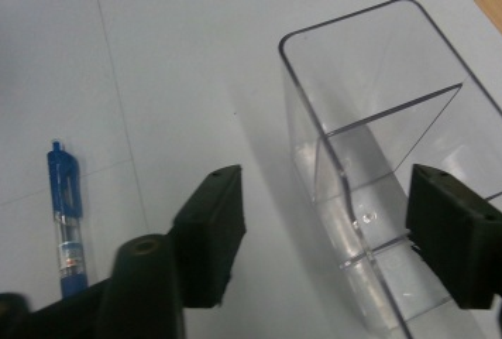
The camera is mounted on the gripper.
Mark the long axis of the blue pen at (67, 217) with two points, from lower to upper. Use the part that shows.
(73, 295) and (61, 141)
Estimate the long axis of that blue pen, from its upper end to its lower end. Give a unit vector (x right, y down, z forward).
(0.27, 0.89, -0.38)
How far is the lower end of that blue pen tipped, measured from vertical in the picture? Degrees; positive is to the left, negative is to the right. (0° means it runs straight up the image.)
-4
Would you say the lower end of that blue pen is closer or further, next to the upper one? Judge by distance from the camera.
closer
